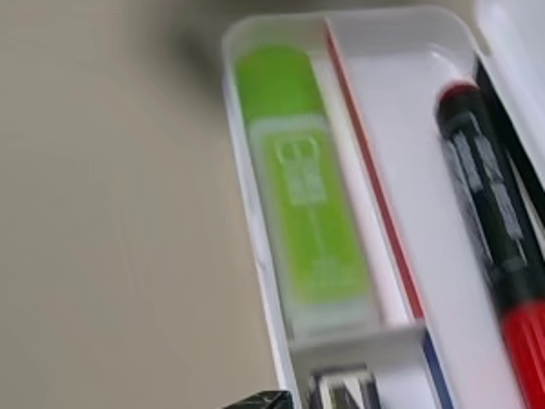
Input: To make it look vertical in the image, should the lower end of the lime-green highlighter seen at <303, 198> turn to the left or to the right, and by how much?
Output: Turn it 14° to the left
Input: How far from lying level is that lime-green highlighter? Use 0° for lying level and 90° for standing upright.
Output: 1°
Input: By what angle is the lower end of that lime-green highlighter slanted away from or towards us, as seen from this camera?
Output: 46° towards us
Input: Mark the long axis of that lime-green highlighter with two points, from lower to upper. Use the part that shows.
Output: <337, 335> and <266, 45>
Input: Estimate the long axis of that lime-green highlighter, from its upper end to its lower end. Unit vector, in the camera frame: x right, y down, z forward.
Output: [0.14, 0.71, -0.69]
